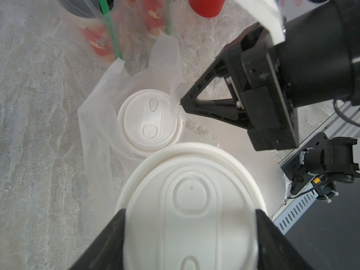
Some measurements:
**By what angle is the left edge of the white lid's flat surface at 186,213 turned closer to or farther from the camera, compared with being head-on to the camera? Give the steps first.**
Normal (right, down, forward): [-0.04, -0.17, -0.98]
Result: 0 degrees

